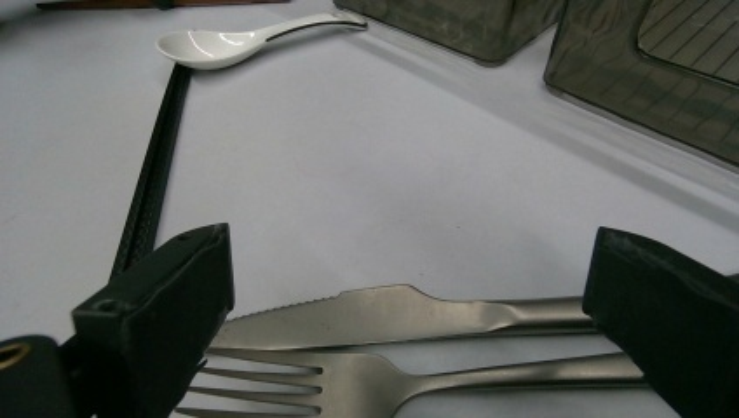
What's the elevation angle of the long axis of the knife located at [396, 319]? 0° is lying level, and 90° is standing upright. 1°.
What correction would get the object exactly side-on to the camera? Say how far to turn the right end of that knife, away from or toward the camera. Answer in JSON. {"turn": "away", "degrees": 5}
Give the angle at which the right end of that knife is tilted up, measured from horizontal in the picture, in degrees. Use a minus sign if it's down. 3
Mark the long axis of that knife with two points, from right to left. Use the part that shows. [589, 309] and [212, 328]
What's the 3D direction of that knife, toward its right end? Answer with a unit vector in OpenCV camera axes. (0.99, -0.08, -0.11)
